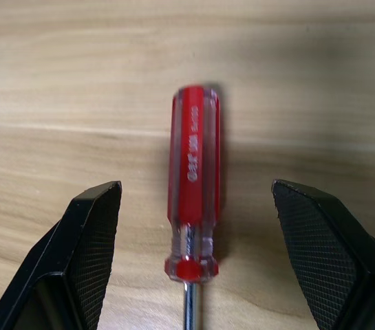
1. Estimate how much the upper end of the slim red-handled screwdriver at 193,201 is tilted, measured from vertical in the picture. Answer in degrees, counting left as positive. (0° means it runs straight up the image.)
-2
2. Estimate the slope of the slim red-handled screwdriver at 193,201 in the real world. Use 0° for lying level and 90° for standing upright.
4°.
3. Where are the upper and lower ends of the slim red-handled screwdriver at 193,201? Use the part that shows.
196,86 and 189,329
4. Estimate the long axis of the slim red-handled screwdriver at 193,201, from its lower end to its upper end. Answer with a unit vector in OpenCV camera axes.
(0.03, -0.98, 0.21)
